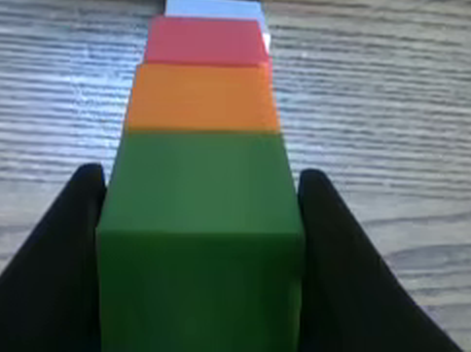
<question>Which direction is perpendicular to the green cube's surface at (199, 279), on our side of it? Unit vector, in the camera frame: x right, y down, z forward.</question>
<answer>[0.04, 0.42, -0.91]</answer>
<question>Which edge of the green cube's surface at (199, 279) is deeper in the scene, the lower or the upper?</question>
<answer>Lower</answer>
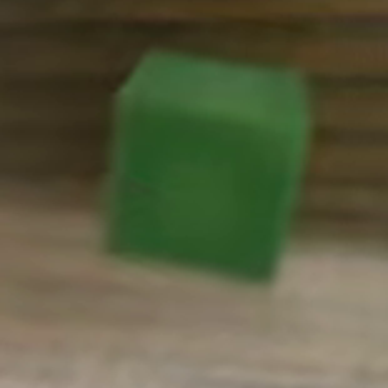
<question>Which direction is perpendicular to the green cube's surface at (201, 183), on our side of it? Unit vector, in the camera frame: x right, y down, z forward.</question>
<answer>[-0.06, 0.31, -0.95]</answer>
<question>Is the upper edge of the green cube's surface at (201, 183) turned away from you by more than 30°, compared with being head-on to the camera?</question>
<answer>No</answer>
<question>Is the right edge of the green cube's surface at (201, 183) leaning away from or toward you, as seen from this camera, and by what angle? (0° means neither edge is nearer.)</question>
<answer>Toward by 3°</answer>
